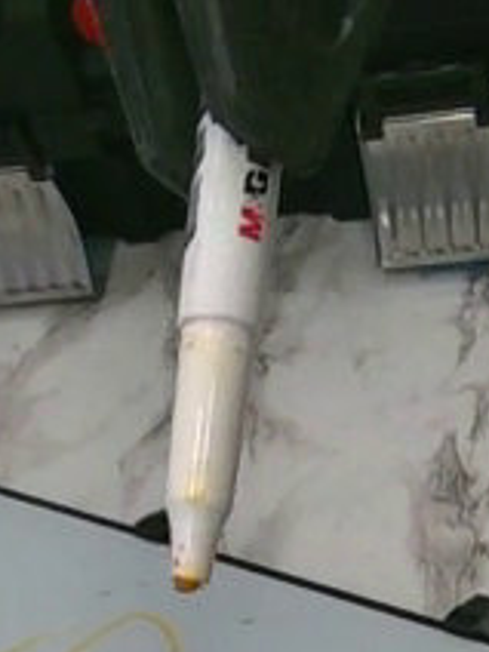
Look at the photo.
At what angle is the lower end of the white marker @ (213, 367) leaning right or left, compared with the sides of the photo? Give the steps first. Ends: lower (188, 589); upper (241, 122)
Result: 7 degrees left
